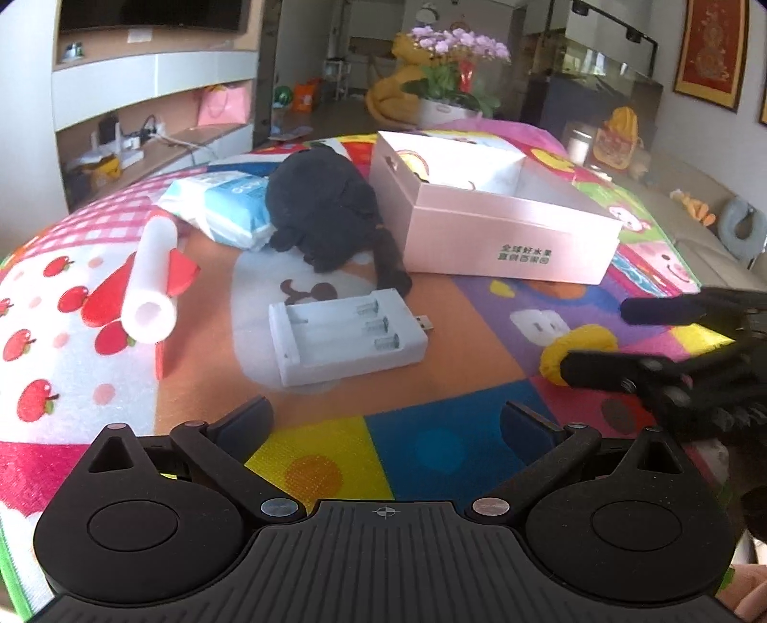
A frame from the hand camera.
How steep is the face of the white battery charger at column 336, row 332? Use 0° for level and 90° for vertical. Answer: 4 degrees
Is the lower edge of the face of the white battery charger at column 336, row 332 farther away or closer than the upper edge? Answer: closer
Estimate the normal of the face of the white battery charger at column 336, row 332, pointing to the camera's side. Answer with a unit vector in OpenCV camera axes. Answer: (0.07, -0.75, -0.65)
